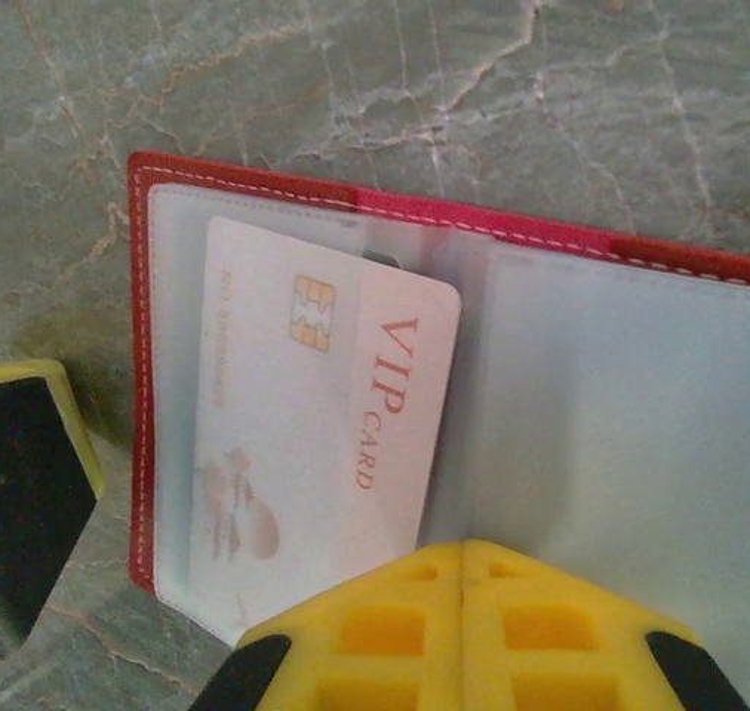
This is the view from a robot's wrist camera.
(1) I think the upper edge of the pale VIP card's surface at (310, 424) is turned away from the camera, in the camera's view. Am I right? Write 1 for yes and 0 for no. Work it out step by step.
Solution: Normal (right, down, forward): [-0.61, 0.16, -0.78]
Result: 0
